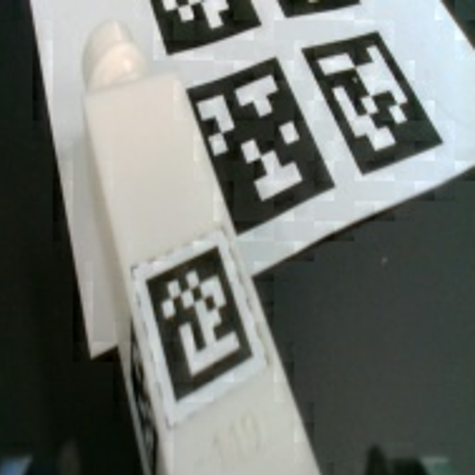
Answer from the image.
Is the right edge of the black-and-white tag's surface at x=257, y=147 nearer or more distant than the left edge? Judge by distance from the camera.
more distant

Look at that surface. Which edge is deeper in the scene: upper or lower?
the upper edge

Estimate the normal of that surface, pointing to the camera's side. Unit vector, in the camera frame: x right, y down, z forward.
[0.19, -0.64, -0.74]

